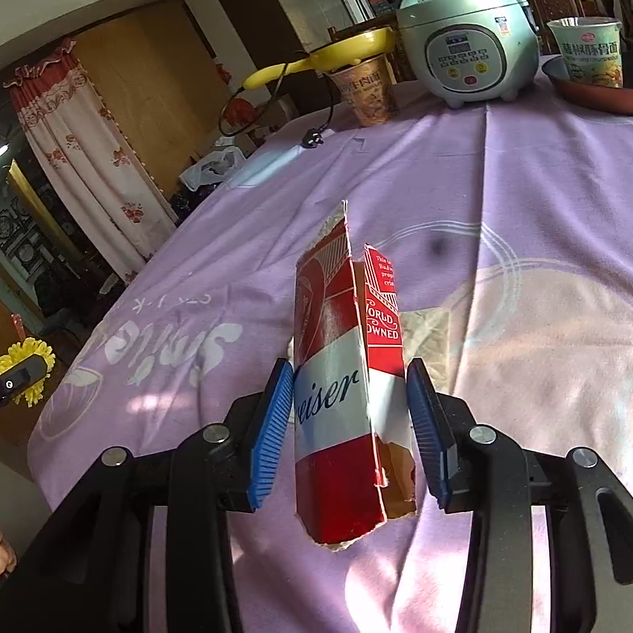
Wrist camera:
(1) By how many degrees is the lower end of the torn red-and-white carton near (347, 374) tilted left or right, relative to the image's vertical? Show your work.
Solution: Ends: lower (362, 545); upper (334, 202)
Result: right by 5 degrees
